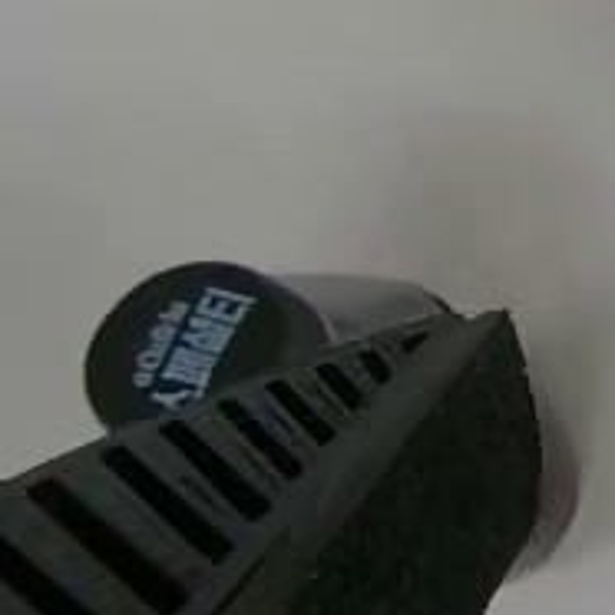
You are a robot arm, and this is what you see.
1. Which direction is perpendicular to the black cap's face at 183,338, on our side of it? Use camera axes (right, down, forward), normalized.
x=-0.40, y=-0.31, z=-0.86
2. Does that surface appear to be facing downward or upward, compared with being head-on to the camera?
upward
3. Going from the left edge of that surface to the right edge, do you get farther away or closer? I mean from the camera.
closer
